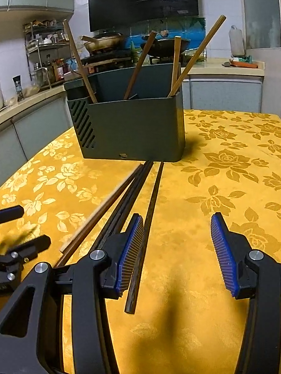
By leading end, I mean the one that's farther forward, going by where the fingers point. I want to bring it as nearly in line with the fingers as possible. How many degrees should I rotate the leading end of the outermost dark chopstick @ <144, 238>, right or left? turn it 4° left
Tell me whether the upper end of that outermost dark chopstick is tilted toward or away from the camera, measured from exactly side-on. away from the camera
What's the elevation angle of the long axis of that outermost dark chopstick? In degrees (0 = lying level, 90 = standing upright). 1°
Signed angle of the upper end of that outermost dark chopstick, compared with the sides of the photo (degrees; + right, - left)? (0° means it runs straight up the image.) 12
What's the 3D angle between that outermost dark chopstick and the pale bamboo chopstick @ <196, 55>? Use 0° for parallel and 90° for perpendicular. 68°
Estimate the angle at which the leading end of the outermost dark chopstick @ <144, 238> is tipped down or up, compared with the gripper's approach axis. 19° up
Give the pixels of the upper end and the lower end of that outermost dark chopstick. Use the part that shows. <162, 162> and <129, 313>
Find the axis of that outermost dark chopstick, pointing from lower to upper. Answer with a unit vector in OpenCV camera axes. x=0.21, y=-0.62, z=0.75
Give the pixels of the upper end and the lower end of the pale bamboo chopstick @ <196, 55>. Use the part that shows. <224, 15> and <169, 97>
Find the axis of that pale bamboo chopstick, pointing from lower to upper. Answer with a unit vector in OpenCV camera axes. x=0.28, y=-0.37, z=-0.88
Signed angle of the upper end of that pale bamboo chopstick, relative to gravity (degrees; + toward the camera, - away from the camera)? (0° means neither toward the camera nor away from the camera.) 25
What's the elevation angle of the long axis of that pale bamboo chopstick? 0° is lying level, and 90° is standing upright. 51°
